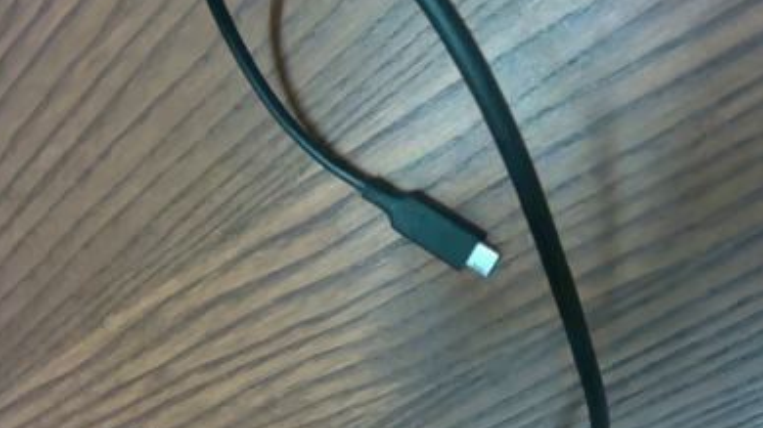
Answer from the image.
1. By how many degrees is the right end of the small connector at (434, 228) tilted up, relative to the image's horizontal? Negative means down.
-31
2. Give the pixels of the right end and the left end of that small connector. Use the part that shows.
(495, 265) and (374, 192)
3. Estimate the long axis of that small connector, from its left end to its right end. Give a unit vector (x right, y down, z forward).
(0.84, 0.51, -0.20)
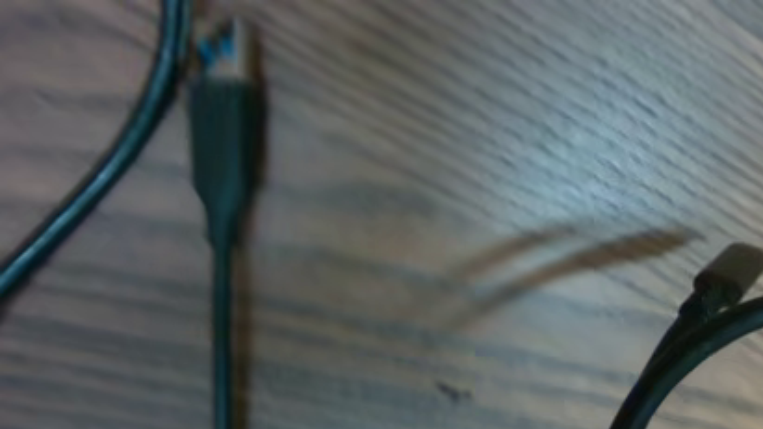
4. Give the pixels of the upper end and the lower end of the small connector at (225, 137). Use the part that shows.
(227, 17) and (224, 248)
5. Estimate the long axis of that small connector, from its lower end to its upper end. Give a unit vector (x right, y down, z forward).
(0.09, -0.99, -0.06)
